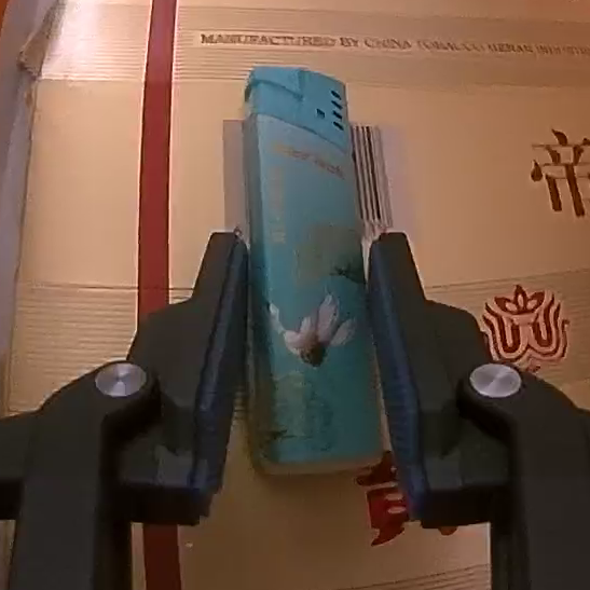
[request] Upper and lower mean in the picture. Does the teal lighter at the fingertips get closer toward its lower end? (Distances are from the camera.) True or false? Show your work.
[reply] Ends: lower (315,474); upper (291,65)
Axis, upper to lower (right, down, forward): [0.05, 0.97, -0.25]
Result: True.
